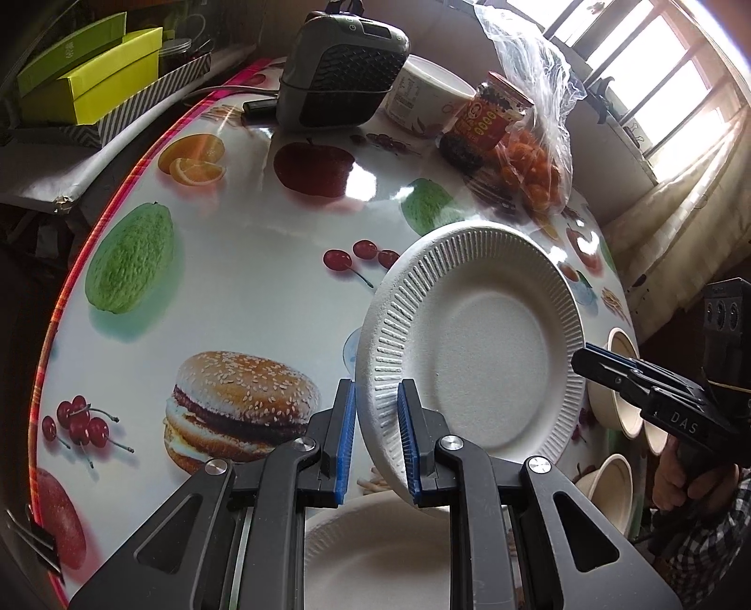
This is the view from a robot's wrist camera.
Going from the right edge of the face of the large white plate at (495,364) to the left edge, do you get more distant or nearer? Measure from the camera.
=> nearer
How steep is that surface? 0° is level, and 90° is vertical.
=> 14°
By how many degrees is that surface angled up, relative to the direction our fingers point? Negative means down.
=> 24
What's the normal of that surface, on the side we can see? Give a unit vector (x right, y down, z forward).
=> [0.31, -0.18, -0.93]
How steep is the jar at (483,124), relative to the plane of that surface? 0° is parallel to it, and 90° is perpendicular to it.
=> 76°
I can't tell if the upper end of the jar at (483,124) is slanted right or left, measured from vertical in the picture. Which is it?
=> right
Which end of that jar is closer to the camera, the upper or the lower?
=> upper
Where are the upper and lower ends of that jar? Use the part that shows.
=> (515,86) and (451,163)
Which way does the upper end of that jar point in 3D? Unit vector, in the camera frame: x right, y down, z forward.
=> [0.39, -0.40, -0.83]
